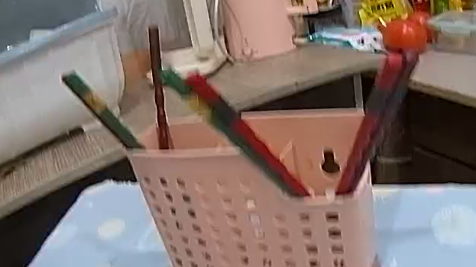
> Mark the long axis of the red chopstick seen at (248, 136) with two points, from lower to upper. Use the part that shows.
(307, 199) and (189, 74)
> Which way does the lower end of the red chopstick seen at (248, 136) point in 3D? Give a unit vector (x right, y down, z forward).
(0.58, 0.62, 0.53)
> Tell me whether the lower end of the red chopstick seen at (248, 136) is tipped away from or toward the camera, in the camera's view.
Away from the camera.
